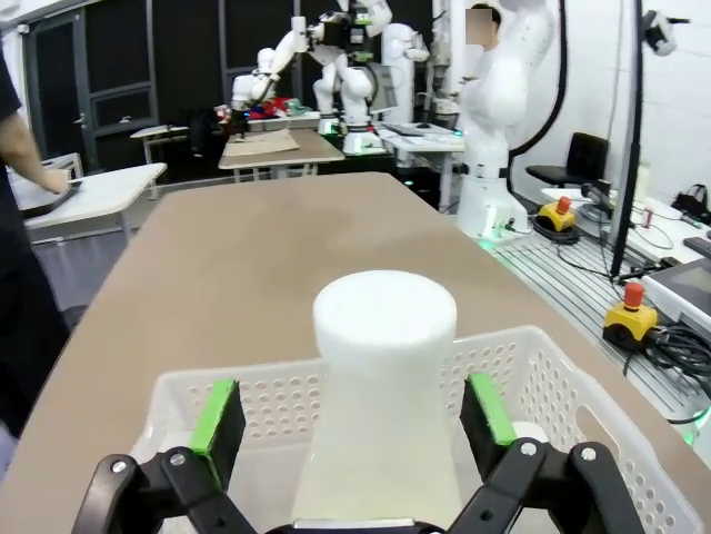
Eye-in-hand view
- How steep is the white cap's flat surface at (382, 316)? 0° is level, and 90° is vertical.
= 2°.
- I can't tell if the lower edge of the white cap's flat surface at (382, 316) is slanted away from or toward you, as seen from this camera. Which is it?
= Toward.
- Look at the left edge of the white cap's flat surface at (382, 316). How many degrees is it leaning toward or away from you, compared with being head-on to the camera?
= Toward by 3°.
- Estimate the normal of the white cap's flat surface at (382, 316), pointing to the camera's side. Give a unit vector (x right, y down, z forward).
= (-0.01, -0.88, -0.47)
